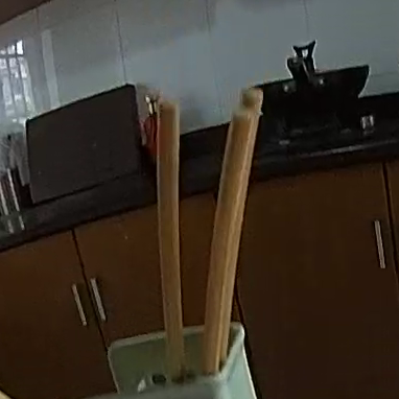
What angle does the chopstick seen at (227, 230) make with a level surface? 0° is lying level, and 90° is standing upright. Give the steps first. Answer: Ends: upper (251, 87); lower (213, 375)
Axis, lower to upper (right, down, forward): [0.07, -0.87, -0.48]
Up: [-0.22, -0.97, -0.11]
Result: 62 degrees
